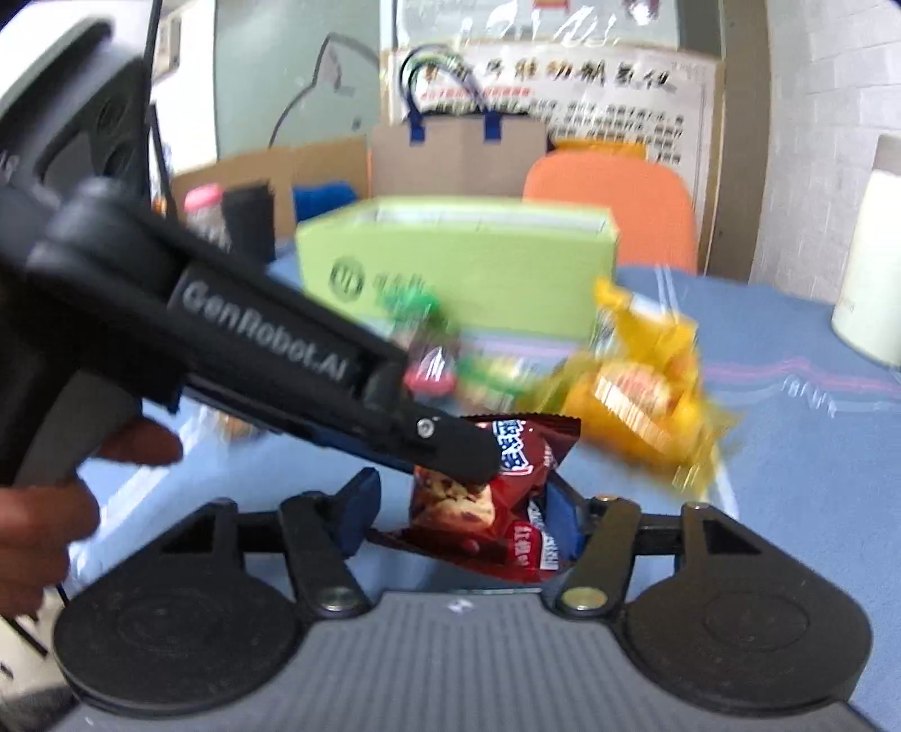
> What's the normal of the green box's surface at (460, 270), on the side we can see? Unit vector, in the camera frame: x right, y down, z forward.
[-0.31, 0.49, -0.82]
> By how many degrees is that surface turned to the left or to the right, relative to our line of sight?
17° left
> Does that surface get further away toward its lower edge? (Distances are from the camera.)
yes
